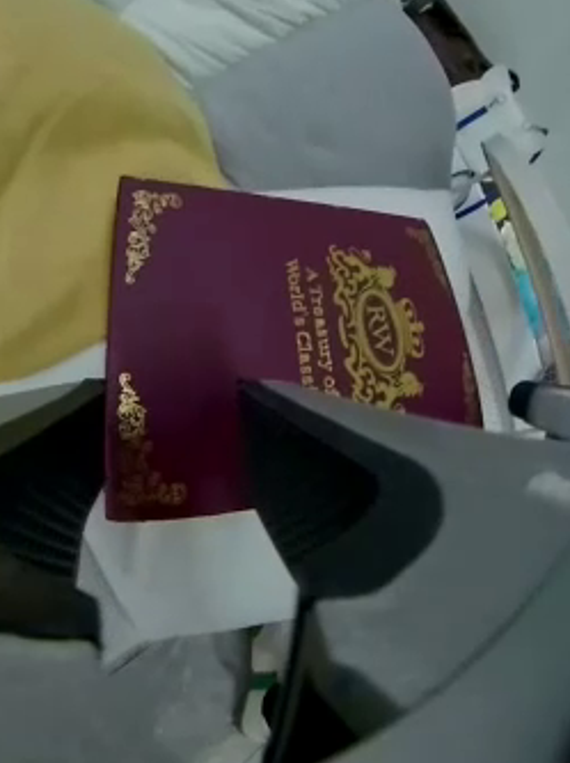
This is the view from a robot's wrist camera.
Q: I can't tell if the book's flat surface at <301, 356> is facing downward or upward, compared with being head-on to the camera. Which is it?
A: upward
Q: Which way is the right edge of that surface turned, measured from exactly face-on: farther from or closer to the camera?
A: farther from the camera
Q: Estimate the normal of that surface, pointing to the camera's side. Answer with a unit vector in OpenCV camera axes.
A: [0.51, -0.08, -0.86]
